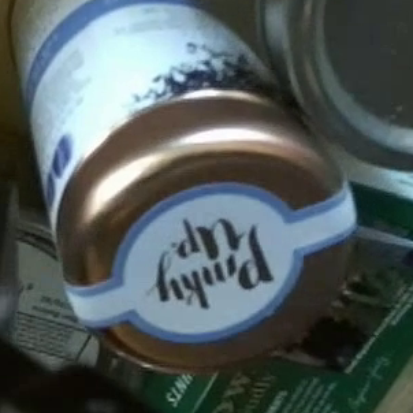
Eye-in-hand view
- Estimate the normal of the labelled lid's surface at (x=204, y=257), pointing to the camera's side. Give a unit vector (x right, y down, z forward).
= [0.23, 0.51, -0.83]
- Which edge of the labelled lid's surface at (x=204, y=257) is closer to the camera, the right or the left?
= Left
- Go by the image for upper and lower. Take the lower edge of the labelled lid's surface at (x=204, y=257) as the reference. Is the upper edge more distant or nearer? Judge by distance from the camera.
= Nearer
